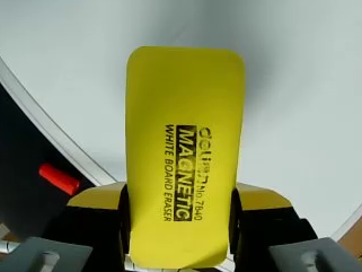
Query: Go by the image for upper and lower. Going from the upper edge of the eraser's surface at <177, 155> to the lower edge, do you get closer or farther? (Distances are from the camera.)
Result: farther
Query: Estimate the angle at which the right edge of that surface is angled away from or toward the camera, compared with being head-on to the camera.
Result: away by 1 deg
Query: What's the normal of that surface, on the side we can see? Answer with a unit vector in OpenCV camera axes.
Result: x=0.03, y=0.17, z=-0.99
